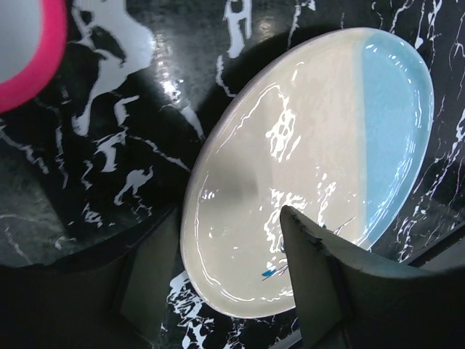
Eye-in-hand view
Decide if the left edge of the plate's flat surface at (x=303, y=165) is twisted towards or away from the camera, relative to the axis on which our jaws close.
towards the camera
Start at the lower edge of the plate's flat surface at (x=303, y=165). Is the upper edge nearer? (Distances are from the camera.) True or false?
true
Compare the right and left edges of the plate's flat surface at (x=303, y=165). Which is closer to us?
the left edge
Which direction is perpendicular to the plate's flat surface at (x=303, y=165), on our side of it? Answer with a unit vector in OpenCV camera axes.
(0.46, 0.42, -0.78)
